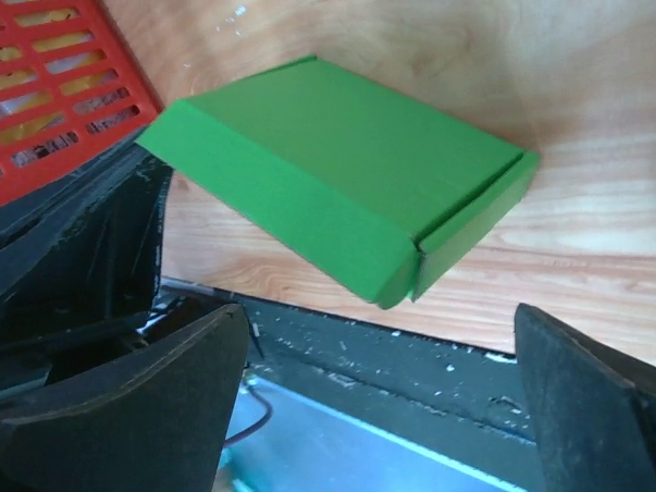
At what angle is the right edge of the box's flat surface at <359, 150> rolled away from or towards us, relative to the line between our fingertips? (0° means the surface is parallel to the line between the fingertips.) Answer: away from us by 8 deg
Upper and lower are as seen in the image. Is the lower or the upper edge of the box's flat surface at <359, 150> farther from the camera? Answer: the upper edge
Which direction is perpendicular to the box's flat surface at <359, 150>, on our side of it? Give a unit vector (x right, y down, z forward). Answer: x=0.04, y=-0.71, z=-0.70
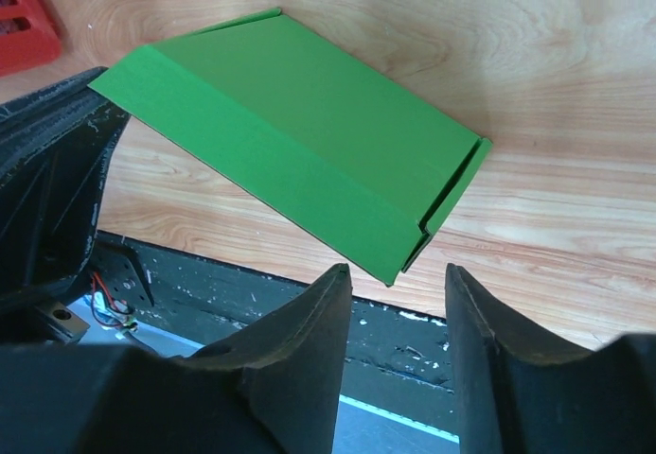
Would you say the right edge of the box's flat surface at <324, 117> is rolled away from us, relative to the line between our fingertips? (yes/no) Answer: yes
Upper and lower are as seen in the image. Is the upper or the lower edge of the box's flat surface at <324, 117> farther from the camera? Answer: the upper edge
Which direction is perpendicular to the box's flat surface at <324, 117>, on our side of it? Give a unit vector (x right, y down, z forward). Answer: x=0.26, y=-0.62, z=-0.74
